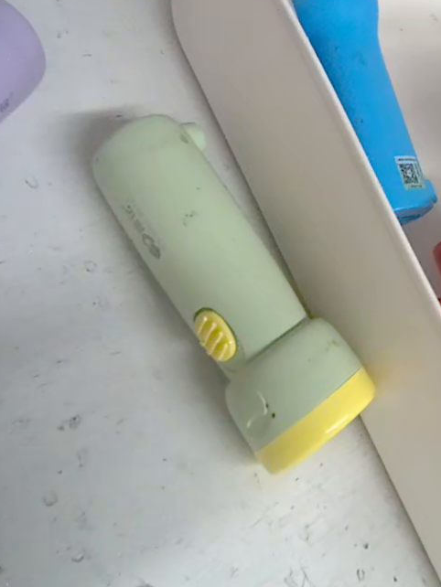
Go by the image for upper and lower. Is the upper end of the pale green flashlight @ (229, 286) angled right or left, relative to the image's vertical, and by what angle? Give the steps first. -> Ends: upper (124, 123); lower (329, 441)
Result: left by 33 deg
